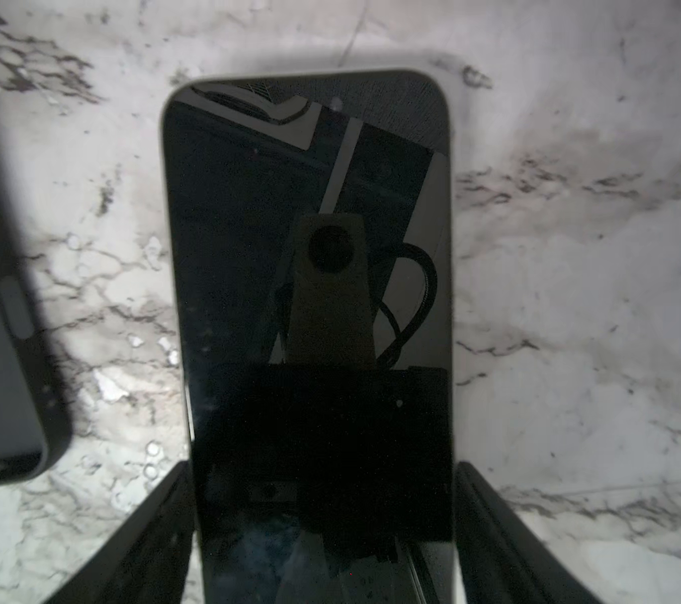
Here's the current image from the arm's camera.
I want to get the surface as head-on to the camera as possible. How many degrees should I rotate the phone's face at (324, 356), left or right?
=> Turn it right by 3 deg
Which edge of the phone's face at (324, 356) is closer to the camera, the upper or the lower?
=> Upper
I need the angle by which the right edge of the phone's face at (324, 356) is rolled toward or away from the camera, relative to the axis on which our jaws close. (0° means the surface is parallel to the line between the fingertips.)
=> Toward by 3 deg
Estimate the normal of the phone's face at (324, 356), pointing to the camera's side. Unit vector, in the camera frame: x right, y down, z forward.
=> [0.00, 0.13, -0.99]
